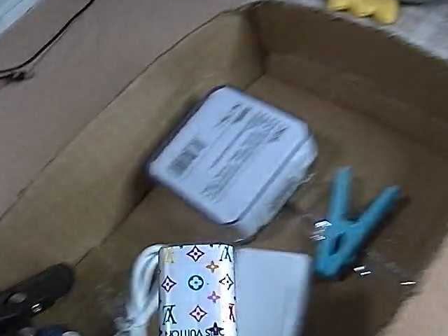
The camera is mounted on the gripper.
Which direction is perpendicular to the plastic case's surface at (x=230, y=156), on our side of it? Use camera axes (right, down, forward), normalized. (-0.34, -0.49, -0.80)
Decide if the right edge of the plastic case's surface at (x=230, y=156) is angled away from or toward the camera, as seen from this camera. toward
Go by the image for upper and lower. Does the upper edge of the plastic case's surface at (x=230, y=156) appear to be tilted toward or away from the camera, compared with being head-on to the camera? away
